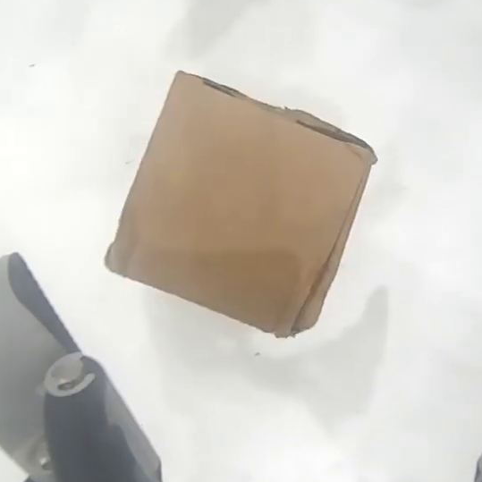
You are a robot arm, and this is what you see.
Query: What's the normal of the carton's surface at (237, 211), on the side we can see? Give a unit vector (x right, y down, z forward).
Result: x=-0.11, y=-0.04, z=-0.99
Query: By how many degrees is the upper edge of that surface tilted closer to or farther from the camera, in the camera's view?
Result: 6° farther
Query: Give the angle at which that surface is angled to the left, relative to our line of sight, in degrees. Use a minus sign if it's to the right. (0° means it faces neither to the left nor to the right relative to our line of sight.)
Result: 7
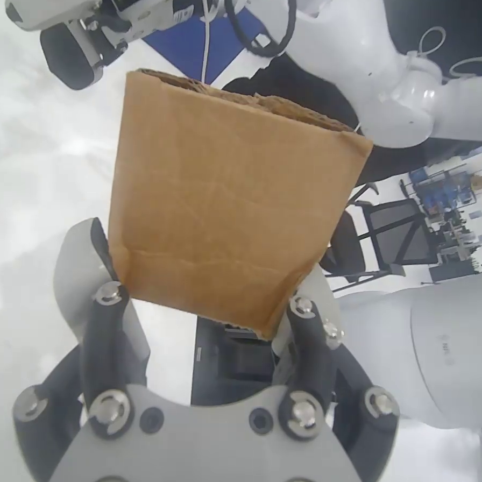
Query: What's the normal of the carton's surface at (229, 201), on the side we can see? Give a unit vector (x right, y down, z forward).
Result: x=0.07, y=0.34, z=-0.94
